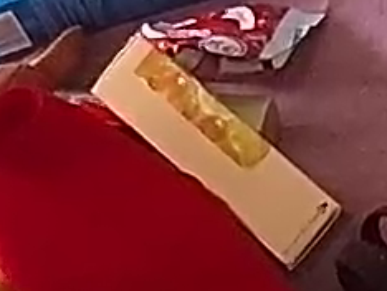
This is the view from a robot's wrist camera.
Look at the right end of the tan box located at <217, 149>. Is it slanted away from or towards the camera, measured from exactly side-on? towards
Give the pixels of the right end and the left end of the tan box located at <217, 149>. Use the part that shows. <319, 241> and <116, 56>
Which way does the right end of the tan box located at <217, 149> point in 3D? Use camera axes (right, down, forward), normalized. (0.69, 0.64, -0.33)
